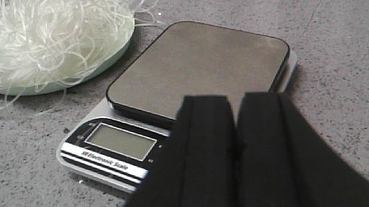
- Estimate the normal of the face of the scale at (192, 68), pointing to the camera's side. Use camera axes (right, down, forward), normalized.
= x=-0.08, y=-0.72, z=-0.69
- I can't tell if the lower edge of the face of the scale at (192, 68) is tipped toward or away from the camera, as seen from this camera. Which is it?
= Toward the camera
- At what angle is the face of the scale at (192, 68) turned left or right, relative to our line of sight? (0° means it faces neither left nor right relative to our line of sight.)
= 6° left
